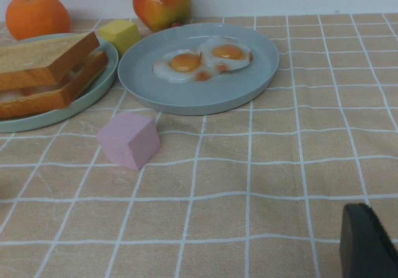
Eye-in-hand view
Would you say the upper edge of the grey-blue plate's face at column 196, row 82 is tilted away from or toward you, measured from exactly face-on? away
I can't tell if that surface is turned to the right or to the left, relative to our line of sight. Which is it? left
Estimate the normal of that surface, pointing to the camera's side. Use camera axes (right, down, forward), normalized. (-0.13, -0.67, -0.73)
